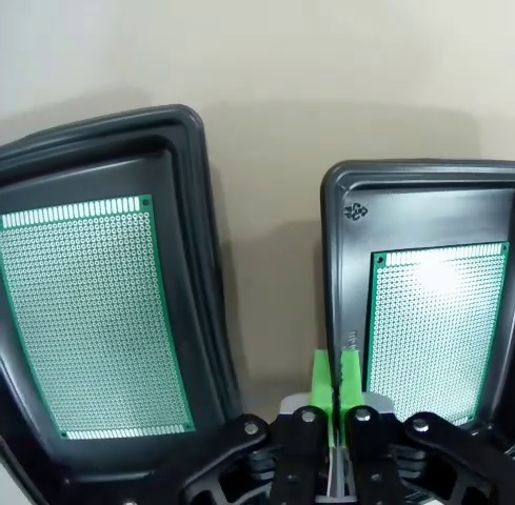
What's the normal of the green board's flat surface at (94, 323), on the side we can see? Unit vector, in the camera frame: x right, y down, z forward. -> (0.14, 0.26, -0.96)
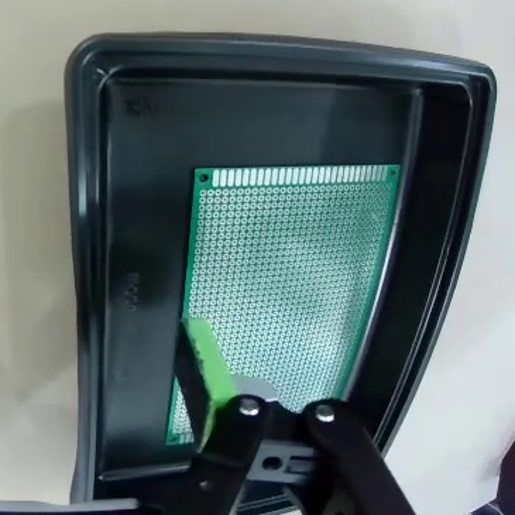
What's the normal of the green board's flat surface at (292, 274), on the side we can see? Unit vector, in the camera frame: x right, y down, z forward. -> (0.39, 0.46, -0.80)
